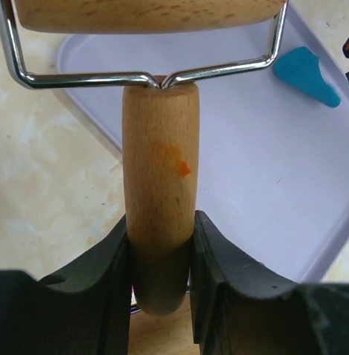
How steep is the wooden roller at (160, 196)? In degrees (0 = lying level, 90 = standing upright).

26°

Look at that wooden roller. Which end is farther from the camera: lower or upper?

Lower

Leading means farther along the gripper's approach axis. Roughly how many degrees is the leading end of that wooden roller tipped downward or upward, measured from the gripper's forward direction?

64° up

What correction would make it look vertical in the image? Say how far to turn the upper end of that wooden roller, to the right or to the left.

0°

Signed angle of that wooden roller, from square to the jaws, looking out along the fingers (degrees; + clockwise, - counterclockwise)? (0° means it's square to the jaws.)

0

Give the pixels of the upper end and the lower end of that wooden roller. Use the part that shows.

(161, 83) and (160, 314)

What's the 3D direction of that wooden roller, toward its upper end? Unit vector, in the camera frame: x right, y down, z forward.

(0.02, -0.91, -0.41)

